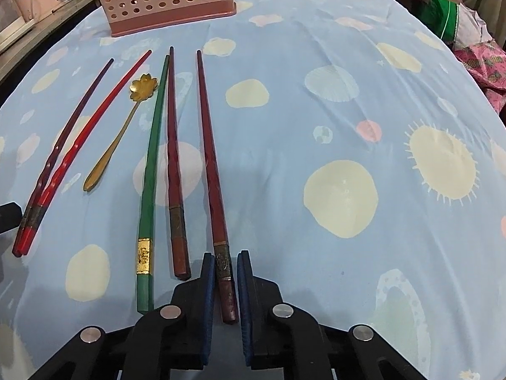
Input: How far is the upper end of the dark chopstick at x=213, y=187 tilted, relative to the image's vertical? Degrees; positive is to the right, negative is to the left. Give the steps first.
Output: Ends: upper x=198, y=50; lower x=231, y=324
Result: -7
